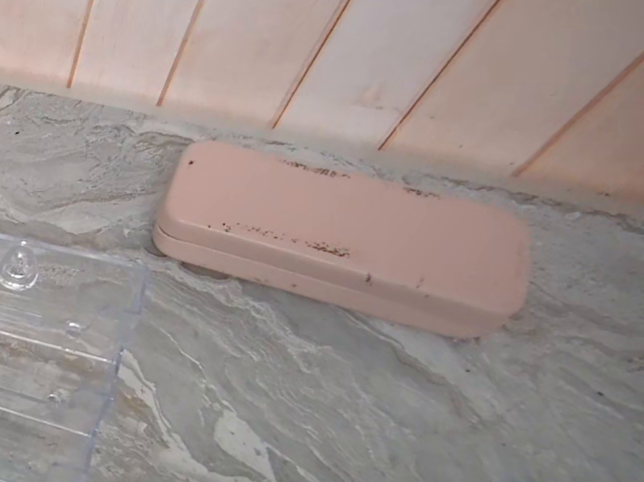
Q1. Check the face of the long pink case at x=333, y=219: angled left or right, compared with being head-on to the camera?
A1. Right.

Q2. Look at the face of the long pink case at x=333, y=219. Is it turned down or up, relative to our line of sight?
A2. Up.

